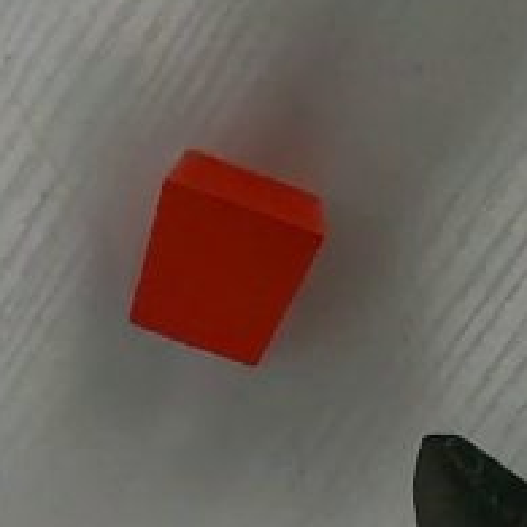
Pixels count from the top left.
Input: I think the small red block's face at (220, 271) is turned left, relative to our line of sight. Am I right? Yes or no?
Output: Yes.
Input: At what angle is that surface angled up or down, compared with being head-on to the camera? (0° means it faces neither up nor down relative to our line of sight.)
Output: Down by 43 degrees.
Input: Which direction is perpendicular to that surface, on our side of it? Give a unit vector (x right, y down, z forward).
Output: x=-0.17, y=0.67, z=-0.73
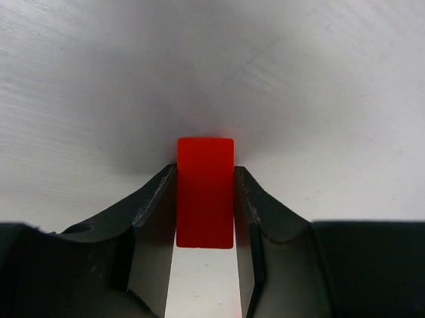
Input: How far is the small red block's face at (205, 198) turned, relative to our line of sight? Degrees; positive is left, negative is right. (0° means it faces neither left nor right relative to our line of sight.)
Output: 2
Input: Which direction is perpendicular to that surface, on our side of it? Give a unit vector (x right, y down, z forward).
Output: x=-0.01, y=0.15, z=-0.99
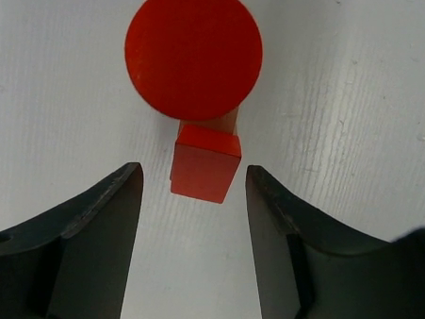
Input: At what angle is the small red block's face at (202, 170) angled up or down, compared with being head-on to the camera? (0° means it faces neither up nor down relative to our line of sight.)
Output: Down by 50 degrees.
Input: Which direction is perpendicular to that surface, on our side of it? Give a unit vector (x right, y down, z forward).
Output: x=-0.05, y=0.75, z=-0.66
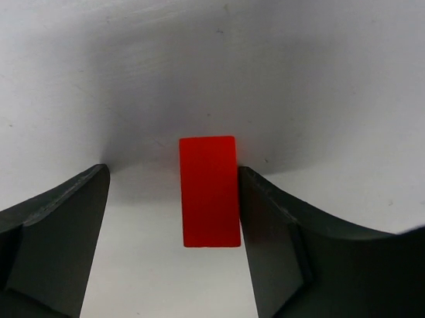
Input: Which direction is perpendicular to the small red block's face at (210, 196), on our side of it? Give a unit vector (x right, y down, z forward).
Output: x=-0.02, y=0.12, z=-0.99
